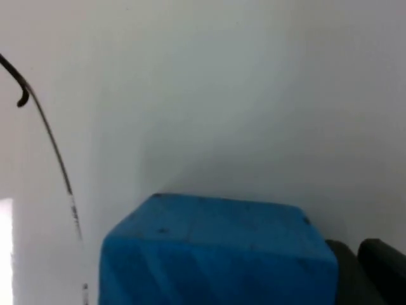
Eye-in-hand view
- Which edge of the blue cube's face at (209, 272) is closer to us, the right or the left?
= right
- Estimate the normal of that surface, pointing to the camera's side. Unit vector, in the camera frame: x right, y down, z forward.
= [-0.15, 0.02, -0.99]
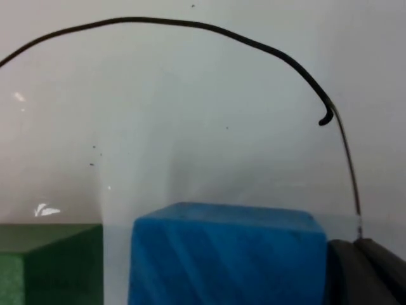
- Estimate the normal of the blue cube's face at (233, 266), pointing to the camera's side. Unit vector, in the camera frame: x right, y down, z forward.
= [-0.14, -0.09, -0.98]
